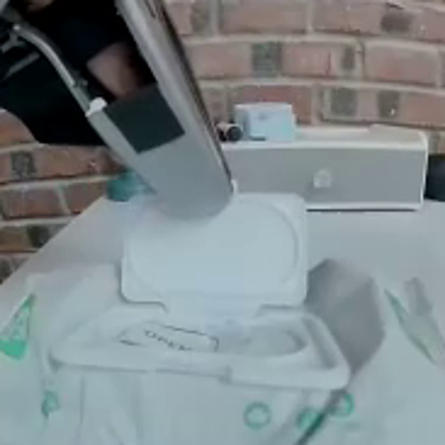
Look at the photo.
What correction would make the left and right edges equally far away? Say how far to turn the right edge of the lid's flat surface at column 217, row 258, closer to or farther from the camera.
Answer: Turn it closer to the camera by 2 deg
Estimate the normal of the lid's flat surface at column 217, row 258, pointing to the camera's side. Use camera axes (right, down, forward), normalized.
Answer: (0.05, -0.10, -0.99)
